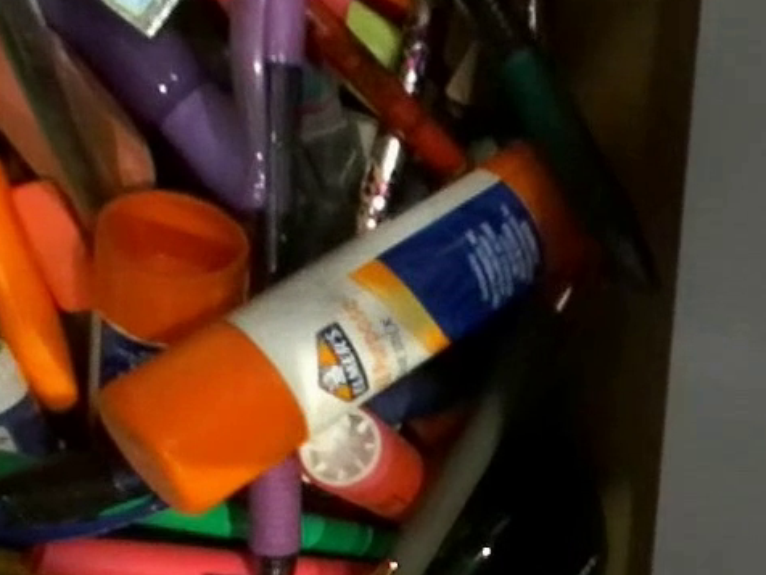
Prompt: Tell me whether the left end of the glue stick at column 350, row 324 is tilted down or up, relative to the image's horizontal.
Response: Down

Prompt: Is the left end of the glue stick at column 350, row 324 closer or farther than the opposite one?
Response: Closer

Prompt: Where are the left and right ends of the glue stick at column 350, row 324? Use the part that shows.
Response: column 133, row 466 and column 557, row 190

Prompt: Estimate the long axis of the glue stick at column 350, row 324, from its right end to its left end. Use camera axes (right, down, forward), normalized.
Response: (-0.77, 0.51, -0.37)

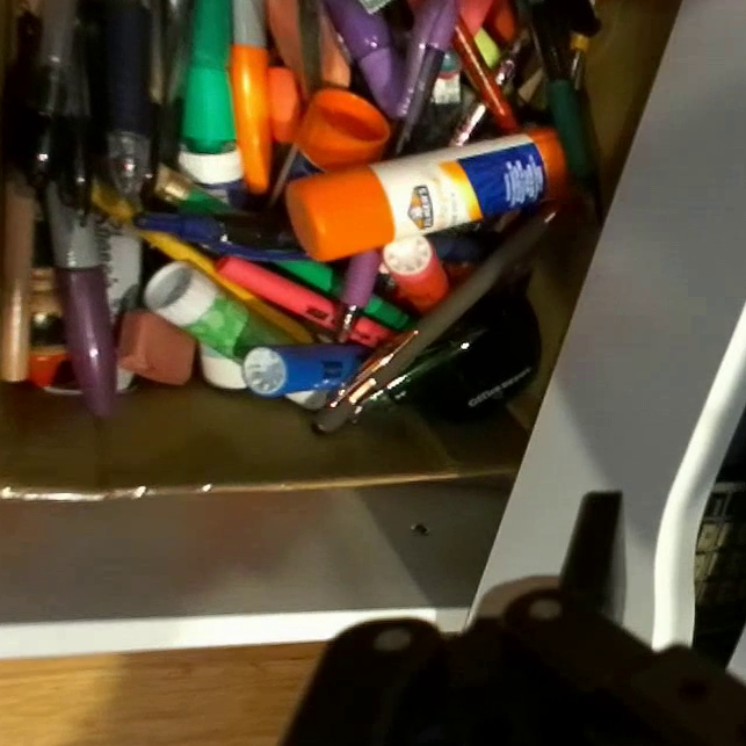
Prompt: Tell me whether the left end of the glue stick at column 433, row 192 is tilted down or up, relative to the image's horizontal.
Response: Down

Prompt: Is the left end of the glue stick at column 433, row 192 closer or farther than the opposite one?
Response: Closer

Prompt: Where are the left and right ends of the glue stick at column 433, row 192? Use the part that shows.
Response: column 294, row 229 and column 564, row 158

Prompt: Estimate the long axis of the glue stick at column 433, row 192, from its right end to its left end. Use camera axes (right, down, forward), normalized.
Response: (-0.90, 0.36, -0.24)

